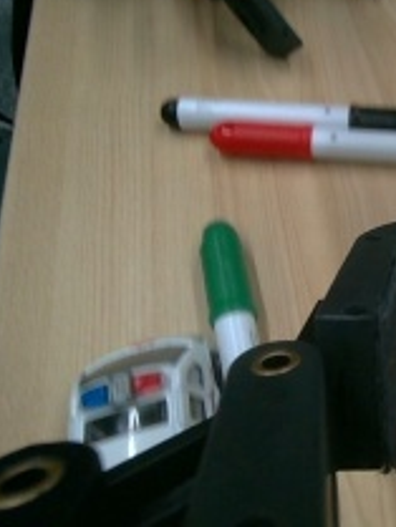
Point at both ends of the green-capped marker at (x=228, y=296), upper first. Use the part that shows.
(x=215, y=221) and (x=241, y=372)
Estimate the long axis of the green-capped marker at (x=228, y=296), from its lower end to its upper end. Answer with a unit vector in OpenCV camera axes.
[-0.12, -0.83, 0.55]
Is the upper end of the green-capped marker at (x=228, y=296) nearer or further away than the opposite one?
Further away
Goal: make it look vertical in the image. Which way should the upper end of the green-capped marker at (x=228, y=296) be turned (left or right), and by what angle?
Turn it 10 degrees right
